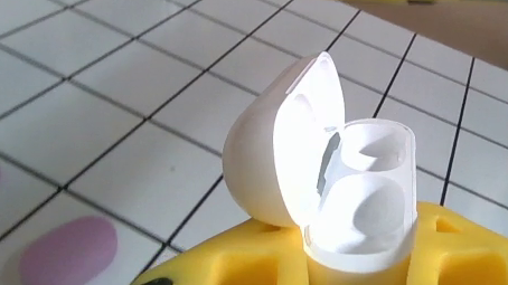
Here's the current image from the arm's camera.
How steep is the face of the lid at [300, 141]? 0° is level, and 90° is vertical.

59°

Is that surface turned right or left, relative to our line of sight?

right

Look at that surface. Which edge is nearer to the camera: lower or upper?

lower

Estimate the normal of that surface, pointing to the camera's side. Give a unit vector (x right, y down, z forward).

(0.89, -0.15, -0.42)

